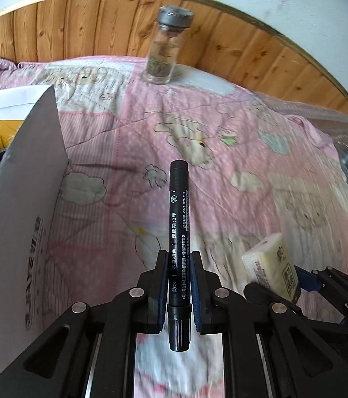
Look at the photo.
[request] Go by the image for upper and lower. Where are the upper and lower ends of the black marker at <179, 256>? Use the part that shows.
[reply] <178, 160> and <179, 351>
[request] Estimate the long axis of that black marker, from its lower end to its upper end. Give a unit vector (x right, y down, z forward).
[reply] [0.00, -0.94, 0.35]
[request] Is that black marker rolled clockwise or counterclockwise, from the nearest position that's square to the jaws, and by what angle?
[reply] 0 deg
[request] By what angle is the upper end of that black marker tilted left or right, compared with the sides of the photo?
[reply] 0 deg
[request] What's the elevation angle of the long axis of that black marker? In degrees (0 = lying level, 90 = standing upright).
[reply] 7 deg
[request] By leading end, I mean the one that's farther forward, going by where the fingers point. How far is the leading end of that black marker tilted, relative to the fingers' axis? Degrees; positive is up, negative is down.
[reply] 57
